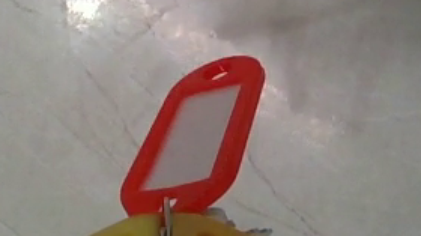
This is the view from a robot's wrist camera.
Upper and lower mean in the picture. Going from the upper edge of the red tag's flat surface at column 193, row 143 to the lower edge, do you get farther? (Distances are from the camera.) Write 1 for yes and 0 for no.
0
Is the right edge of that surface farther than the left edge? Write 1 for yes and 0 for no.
0
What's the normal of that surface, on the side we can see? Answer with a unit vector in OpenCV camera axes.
[-0.37, -0.78, -0.50]
